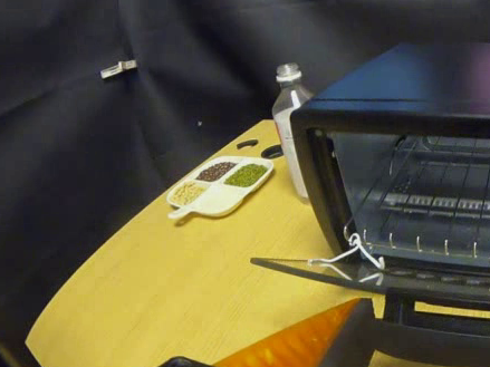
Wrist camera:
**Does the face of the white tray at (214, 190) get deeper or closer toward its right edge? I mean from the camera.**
Closer.

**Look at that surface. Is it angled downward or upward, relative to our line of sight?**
Up.

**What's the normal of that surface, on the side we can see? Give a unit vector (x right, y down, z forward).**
x=-0.41, y=-0.78, z=-0.48

